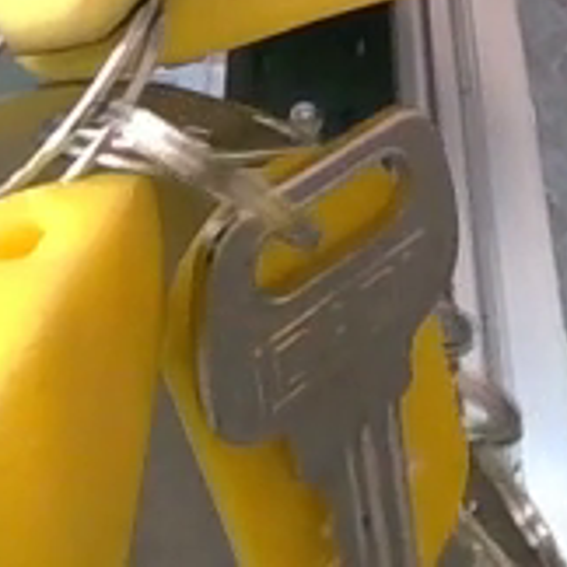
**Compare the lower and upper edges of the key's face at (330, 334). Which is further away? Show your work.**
Normal (right, down, forward): x=0.65, y=0.35, z=-0.68
Result: lower

